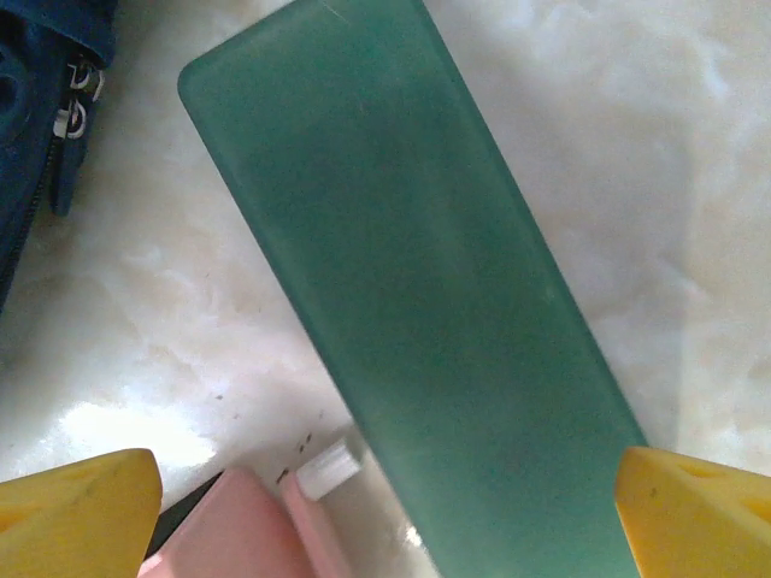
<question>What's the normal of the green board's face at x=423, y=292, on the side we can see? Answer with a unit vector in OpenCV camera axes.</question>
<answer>[-0.07, 0.11, -0.99]</answer>
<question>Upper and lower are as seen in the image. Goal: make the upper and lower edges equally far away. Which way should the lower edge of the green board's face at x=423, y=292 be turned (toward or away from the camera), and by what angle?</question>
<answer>Turn it toward the camera by 7°.</answer>
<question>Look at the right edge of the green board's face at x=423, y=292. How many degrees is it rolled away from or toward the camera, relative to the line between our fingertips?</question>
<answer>Toward the camera by 4°.</answer>
